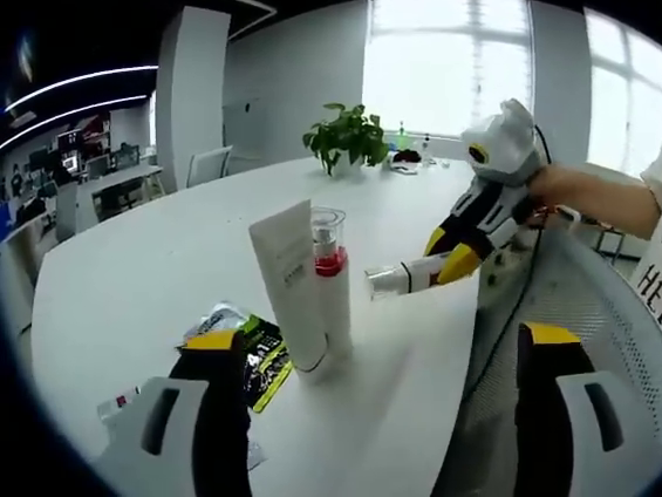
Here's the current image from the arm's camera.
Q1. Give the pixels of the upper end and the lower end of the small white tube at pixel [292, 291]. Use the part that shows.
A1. [278, 203] and [315, 377]

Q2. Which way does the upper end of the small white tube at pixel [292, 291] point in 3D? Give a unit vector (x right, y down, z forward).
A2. (-0.07, -0.89, -0.44)

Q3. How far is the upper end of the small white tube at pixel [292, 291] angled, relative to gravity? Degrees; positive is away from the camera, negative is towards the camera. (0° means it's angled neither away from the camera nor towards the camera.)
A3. 3

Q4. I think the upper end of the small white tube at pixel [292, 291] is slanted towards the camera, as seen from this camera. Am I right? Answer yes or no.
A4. yes

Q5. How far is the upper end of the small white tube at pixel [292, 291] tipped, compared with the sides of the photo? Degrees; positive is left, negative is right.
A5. 12

